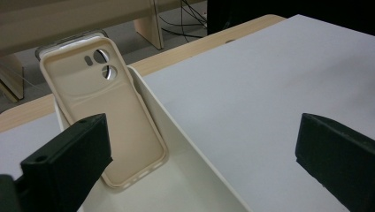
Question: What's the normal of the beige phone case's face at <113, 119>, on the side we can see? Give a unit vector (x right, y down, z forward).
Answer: x=0.37, y=-0.01, z=-0.93

